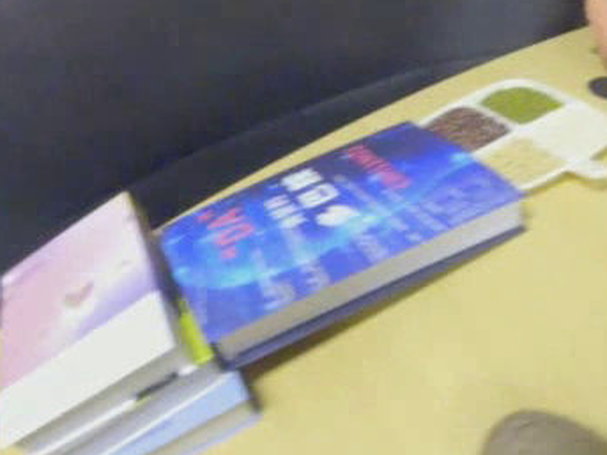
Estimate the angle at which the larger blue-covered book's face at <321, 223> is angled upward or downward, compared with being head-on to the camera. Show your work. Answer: Normal (right, down, forward): [-0.26, -0.76, -0.59]
Result: 52 degrees upward.
